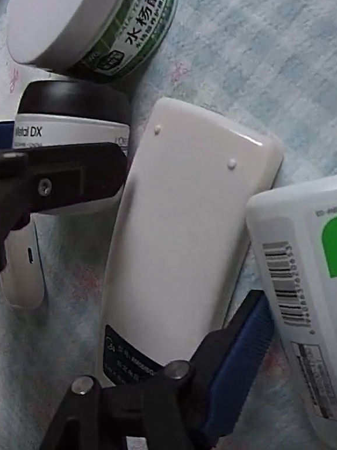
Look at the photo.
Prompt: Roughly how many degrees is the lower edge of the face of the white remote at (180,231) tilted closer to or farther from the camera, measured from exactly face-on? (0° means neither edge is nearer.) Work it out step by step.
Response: Normal (right, down, forward): x=-0.56, y=0.08, z=-0.82
Result: 6° farther

